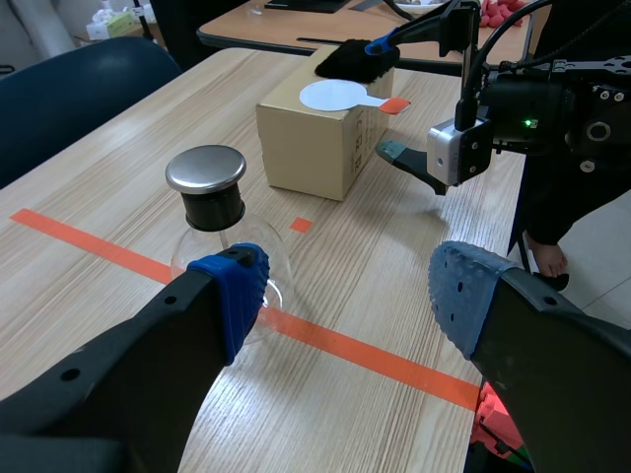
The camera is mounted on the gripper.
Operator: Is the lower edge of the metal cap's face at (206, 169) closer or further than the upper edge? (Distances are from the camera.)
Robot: closer
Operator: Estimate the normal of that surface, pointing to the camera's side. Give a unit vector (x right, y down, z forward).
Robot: x=0.01, y=-0.70, z=-0.71
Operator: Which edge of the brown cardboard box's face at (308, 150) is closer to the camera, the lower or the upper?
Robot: upper
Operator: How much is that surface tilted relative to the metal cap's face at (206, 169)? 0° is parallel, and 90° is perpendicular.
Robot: 90 degrees
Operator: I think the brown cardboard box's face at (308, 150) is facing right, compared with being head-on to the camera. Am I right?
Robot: no
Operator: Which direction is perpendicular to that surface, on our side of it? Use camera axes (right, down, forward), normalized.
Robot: x=-0.39, y=0.66, z=-0.64
